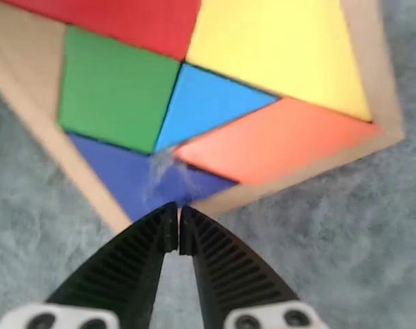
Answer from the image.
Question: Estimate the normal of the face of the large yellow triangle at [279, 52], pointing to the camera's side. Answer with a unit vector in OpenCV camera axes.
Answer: (0.05, 0.46, -0.88)

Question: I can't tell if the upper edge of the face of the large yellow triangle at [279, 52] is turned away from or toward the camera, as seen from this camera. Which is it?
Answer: toward

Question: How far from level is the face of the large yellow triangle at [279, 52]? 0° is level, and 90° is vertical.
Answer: 3°

